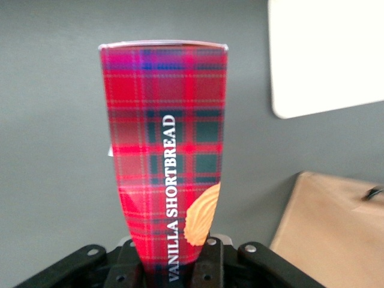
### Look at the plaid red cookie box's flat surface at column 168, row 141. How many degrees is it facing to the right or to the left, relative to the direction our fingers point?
7 degrees to the right

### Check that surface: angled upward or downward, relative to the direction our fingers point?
Downward

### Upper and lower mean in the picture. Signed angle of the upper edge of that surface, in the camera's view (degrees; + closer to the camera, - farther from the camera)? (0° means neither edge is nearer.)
17

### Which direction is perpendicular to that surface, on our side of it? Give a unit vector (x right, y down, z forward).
(0.12, 0.30, -0.95)

